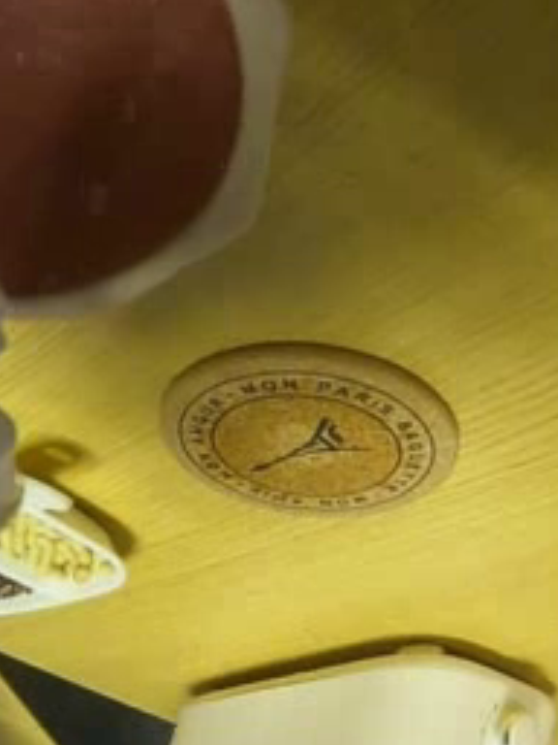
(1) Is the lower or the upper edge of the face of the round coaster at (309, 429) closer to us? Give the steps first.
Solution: Normal (right, down, forward): (-0.12, 0.72, -0.68)
Result: The upper edge
